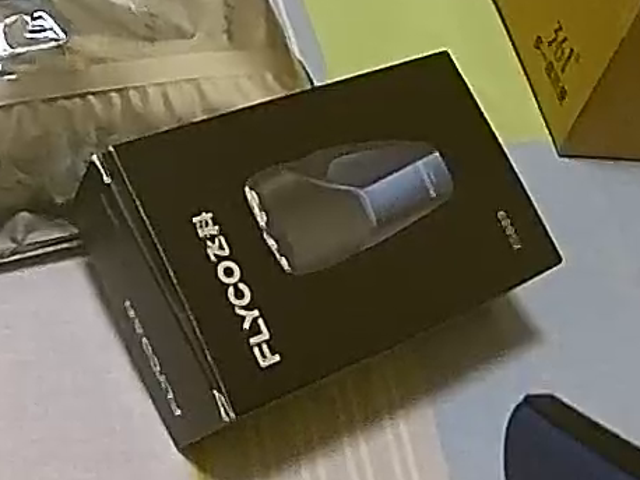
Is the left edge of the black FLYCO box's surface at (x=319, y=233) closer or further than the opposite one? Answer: closer
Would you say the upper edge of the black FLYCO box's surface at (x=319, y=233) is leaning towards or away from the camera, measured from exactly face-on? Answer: away
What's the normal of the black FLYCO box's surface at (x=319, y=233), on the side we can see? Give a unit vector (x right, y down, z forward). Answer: [0.45, -0.36, -0.82]
